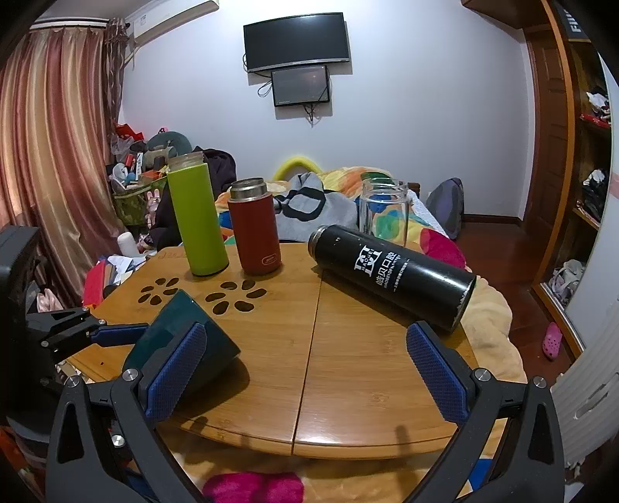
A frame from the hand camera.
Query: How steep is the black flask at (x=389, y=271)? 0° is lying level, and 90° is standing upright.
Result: 2°
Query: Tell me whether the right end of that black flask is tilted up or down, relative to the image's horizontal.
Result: down
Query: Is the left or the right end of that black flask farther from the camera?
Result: left
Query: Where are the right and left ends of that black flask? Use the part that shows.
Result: (x=465, y=309) and (x=310, y=234)
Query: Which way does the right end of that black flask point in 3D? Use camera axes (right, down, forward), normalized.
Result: (0.64, 0.34, -0.69)
